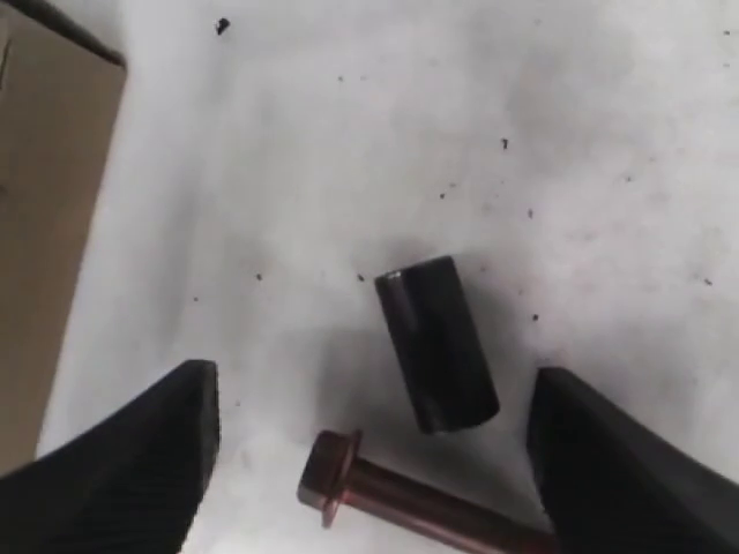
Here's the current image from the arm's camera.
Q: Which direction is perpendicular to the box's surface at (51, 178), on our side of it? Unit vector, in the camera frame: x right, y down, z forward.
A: [0.95, 0.25, -0.20]
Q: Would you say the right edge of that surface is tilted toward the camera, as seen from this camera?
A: nope
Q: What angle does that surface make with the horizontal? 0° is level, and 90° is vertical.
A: 88 degrees
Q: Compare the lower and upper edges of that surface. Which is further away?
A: lower
